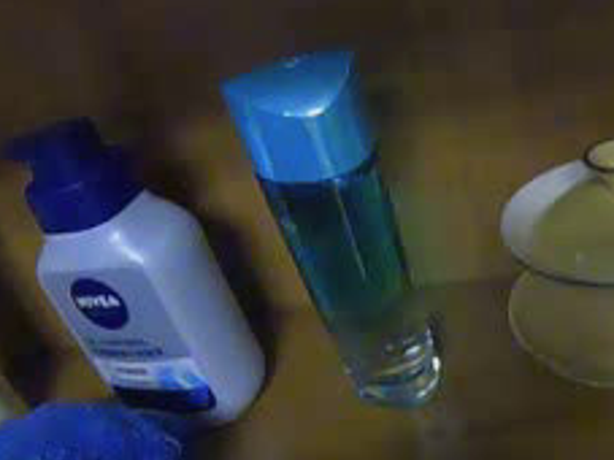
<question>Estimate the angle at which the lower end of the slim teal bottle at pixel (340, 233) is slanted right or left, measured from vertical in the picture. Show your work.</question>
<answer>Ends: lower (412, 404); upper (280, 62)
Result: 21 degrees right</answer>
